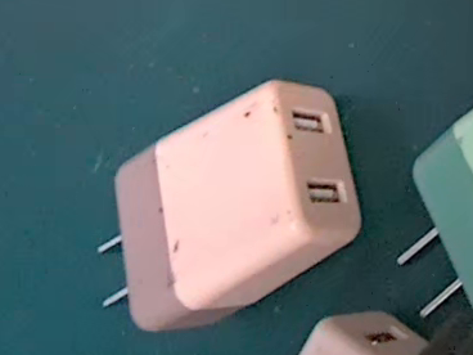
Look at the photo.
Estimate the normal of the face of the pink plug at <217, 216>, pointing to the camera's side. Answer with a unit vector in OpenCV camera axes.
[-0.66, -0.01, -0.75]
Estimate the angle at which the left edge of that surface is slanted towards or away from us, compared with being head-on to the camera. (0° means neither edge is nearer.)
42 degrees away from us
